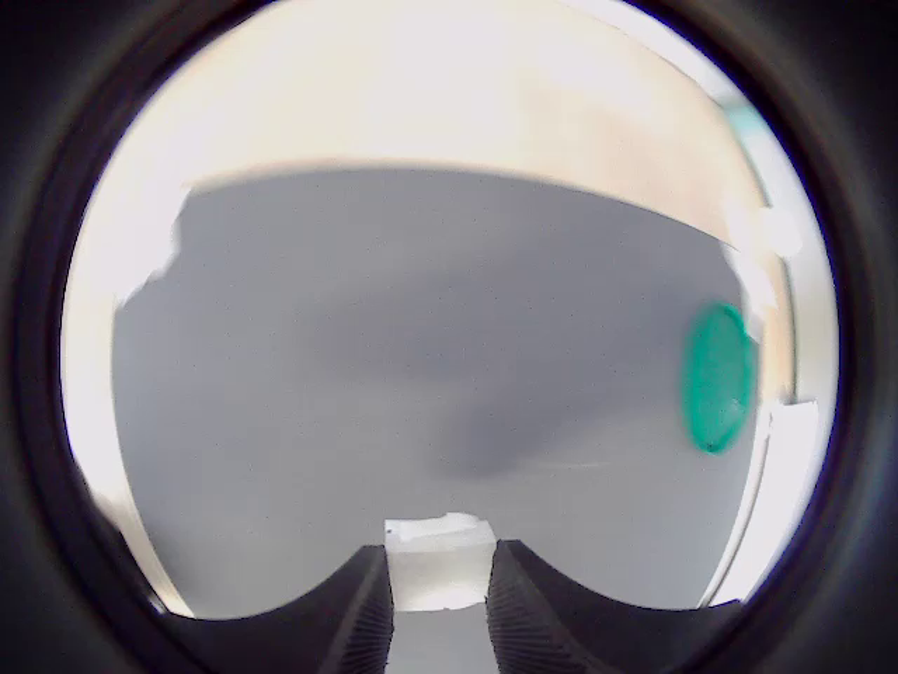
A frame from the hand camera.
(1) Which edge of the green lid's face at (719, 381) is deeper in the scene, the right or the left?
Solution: right
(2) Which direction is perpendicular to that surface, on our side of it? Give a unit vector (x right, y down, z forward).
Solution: [0.20, -0.10, -0.97]
